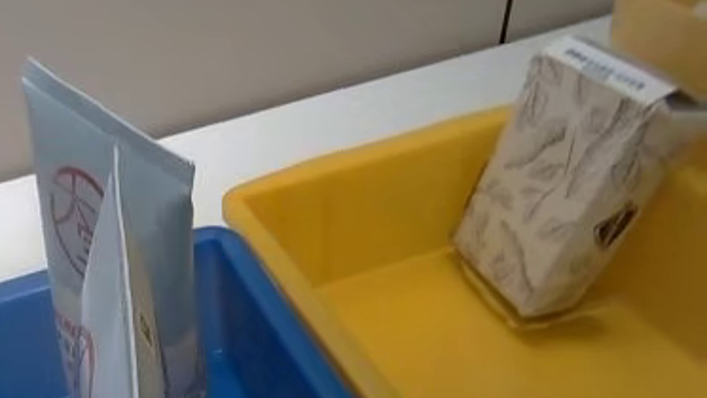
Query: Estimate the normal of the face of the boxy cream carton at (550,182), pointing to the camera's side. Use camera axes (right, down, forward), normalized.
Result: (-0.84, 0.04, -0.53)
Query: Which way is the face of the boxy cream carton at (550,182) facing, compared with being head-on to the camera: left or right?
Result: Left.
